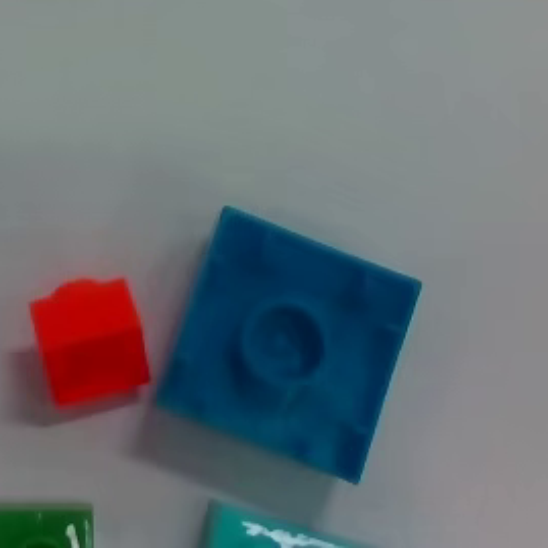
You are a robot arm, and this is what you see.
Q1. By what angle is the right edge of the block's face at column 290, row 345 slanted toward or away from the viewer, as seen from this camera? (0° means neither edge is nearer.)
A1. away from the viewer by 10°

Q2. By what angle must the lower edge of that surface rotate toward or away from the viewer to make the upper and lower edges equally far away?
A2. 0°

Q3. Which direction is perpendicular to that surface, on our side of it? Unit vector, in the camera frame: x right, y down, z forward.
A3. [0.16, -0.06, -0.98]

